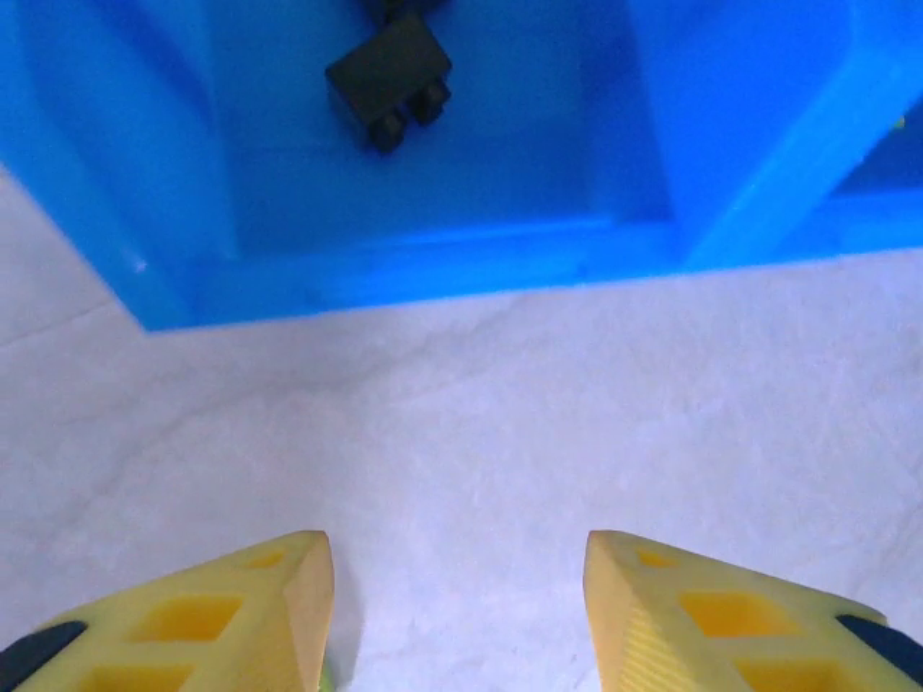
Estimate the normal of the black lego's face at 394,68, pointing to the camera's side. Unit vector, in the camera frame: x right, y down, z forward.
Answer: [0.14, 0.06, -0.99]
